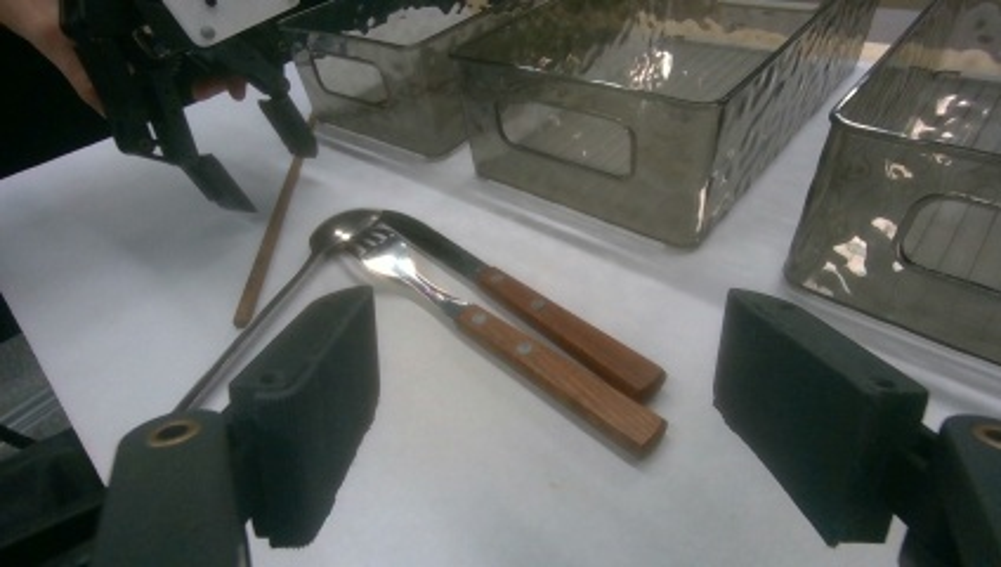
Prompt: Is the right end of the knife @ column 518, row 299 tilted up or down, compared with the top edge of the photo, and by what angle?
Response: 34 degrees down

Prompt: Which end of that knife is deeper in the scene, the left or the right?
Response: Left

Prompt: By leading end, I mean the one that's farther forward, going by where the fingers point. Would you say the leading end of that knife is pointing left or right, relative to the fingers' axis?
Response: Left

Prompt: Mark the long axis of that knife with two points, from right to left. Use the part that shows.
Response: column 657, row 390 and column 383, row 209

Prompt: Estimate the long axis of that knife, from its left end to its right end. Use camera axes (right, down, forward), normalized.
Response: [0.65, 0.42, -0.63]

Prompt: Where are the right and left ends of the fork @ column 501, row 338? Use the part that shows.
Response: column 656, row 444 and column 353, row 236

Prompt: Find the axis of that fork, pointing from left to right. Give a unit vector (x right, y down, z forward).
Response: [0.68, 0.40, -0.61]

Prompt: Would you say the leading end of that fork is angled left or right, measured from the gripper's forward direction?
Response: Left

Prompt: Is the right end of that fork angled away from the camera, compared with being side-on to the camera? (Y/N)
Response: N

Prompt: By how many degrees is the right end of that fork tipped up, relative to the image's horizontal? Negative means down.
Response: -34

